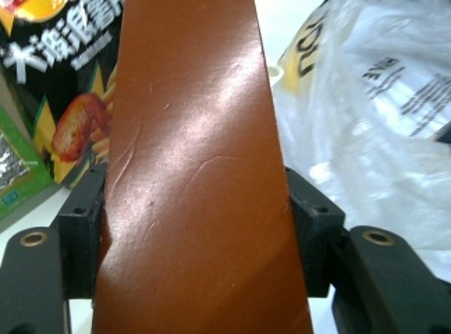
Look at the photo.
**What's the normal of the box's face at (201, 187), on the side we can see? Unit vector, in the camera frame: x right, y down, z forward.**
(0.15, -0.41, -0.90)

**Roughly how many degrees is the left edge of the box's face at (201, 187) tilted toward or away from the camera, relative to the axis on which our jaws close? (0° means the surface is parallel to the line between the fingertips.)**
Away by 3°

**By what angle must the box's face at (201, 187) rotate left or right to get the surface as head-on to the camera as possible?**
Turn it left by 5°

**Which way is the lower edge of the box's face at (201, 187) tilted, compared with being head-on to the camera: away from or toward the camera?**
Toward

